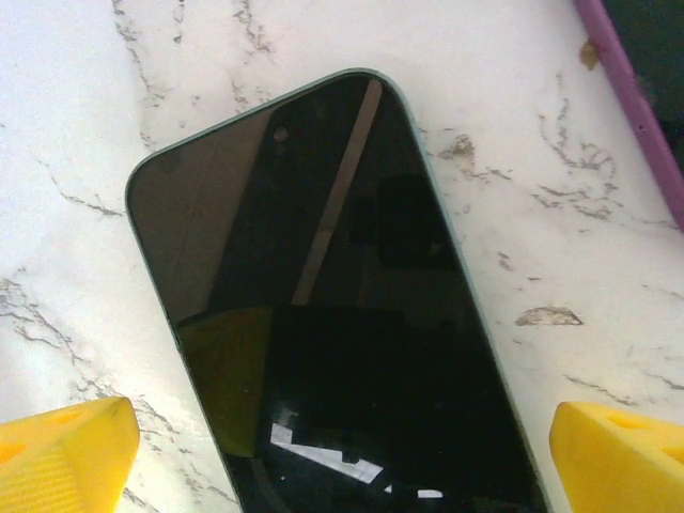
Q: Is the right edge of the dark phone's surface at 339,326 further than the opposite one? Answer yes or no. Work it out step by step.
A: Normal (right, down, forward): (-0.16, 0.08, -0.98)
Result: no
